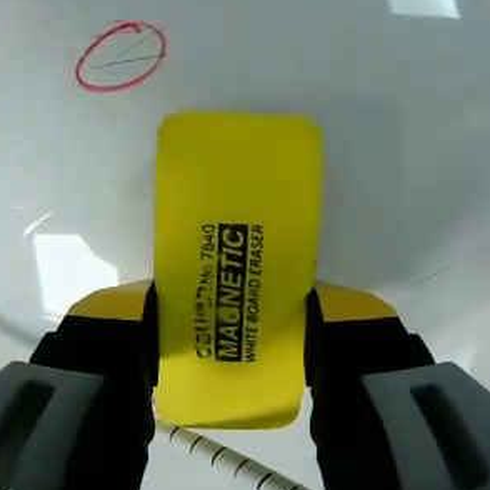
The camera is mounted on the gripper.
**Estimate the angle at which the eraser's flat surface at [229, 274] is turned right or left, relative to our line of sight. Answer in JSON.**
{"direction": "right", "degrees": 1}

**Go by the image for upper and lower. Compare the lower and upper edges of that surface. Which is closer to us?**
the upper edge

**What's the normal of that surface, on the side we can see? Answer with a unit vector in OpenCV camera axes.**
x=0.06, y=0.19, z=-0.98

